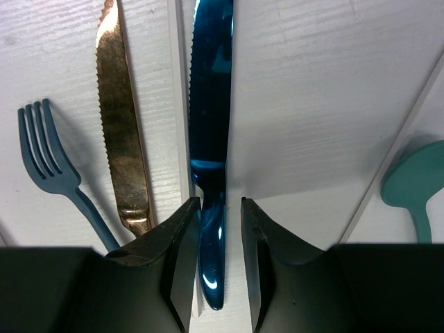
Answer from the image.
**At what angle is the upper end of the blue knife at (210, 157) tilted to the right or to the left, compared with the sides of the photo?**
Left by 1 degree

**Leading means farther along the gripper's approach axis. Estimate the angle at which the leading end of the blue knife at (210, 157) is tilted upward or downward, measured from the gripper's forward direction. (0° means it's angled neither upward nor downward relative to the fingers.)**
Up by 65 degrees

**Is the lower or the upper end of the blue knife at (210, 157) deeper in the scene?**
Lower

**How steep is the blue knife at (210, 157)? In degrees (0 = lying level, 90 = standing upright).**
2 degrees

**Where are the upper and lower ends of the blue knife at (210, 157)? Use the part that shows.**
(208, 0) and (213, 309)

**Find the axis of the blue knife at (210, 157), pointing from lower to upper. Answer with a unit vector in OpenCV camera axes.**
[0.00, -0.92, -0.40]

